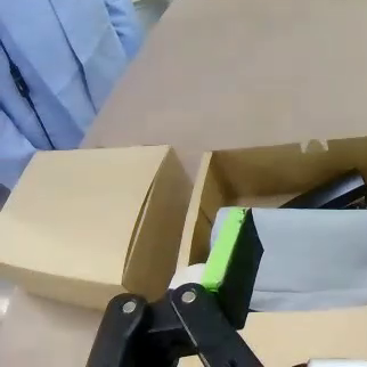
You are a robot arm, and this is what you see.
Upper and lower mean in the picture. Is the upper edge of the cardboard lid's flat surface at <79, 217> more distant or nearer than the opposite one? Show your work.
Normal (right, down, forward): (-0.29, -0.64, -0.71)
Result: more distant
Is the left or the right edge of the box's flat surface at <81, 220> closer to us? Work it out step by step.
Normal (right, down, forward): (-0.29, -0.63, -0.72)
Result: the right edge
